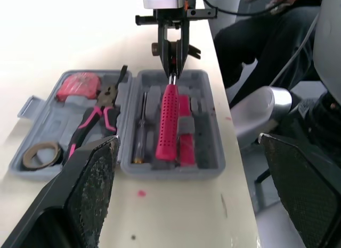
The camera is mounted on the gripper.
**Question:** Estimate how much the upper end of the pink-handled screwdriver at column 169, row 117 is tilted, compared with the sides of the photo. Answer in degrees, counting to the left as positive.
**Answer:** -4

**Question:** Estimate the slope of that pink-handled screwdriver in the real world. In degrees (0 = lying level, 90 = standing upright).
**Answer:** 6°

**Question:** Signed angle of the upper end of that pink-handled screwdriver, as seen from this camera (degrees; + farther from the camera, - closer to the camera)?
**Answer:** 33

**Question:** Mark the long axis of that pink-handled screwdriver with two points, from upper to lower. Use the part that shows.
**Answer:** column 172, row 74 and column 165, row 160

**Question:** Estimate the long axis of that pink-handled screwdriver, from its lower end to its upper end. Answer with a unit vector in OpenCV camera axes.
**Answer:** (0.06, -0.87, 0.50)

